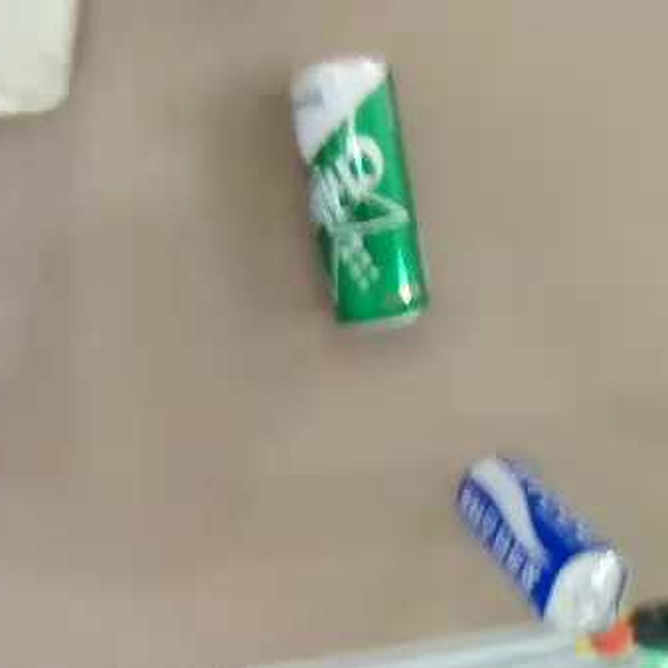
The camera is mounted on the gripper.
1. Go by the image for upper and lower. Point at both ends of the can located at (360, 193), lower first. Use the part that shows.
(385, 327) and (338, 59)
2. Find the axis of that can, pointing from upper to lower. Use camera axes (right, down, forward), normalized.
(0.21, 0.95, 0.23)
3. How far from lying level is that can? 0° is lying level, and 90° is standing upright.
3°
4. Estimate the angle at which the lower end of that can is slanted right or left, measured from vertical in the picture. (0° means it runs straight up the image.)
10° right
